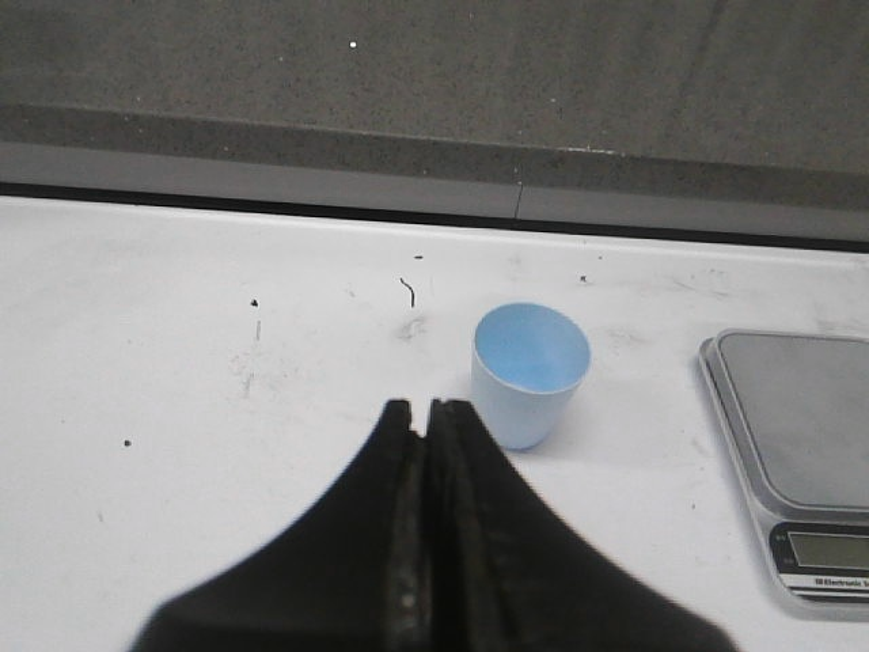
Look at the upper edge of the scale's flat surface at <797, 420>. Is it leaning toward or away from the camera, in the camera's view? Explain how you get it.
Normal (right, down, forward): x=0.06, y=-0.65, z=-0.76
Result: Away from the camera
